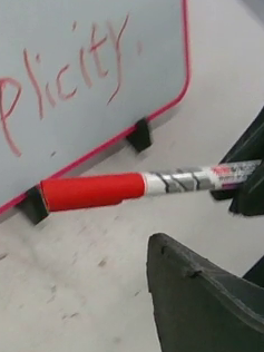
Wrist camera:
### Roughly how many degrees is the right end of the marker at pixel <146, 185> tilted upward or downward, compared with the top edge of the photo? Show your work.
Ends: right <261, 171>; left <41, 197>
Result: upward by 7 degrees

